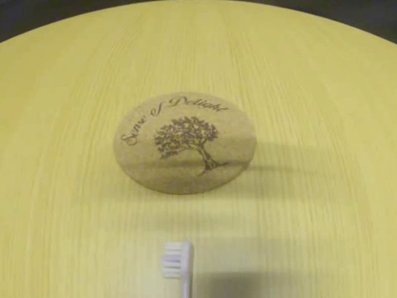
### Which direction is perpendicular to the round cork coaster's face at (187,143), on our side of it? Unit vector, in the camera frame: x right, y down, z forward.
(0.01, -0.55, -0.83)

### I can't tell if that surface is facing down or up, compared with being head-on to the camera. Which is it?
up

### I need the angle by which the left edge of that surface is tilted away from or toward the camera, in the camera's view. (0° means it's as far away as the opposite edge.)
2 deg away

